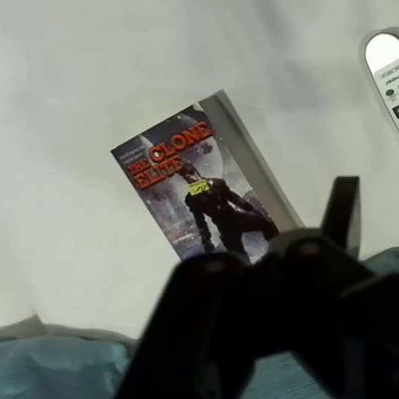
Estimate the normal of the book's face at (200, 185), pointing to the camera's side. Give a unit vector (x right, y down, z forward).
x=-0.47, y=0.40, z=-0.79

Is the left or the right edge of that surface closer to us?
The right edge

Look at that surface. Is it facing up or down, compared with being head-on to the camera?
Down

